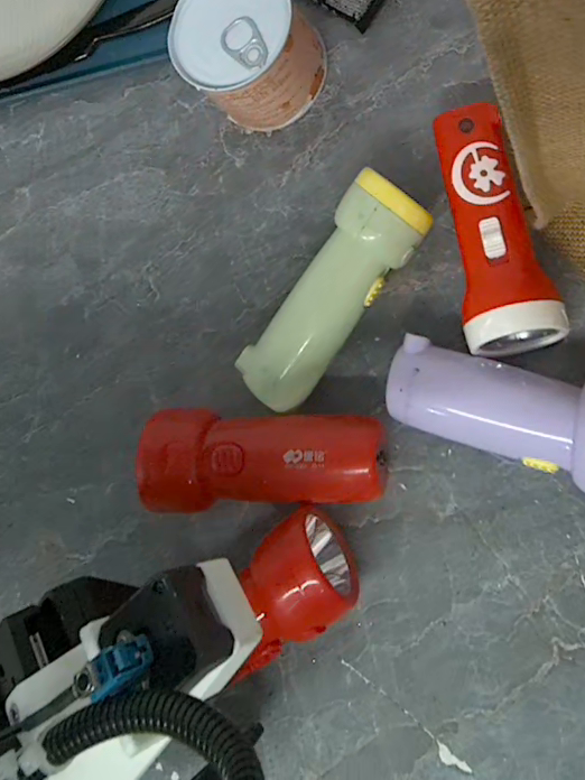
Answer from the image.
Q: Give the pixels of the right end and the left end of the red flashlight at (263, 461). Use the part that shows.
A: (384, 464) and (137, 457)
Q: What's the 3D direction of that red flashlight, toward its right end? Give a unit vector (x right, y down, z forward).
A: x=0.94, y=0.02, z=-0.33
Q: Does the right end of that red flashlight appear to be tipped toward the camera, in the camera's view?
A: Yes.
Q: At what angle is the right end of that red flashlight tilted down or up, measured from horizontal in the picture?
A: 2° down.
